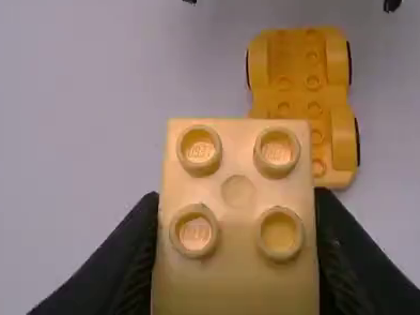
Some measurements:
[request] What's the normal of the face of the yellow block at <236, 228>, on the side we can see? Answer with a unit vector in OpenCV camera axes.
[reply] x=-0.08, y=-0.22, z=-0.97
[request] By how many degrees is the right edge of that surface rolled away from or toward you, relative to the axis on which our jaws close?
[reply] toward me by 1°
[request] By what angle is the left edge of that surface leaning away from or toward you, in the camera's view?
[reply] away from me by 1°
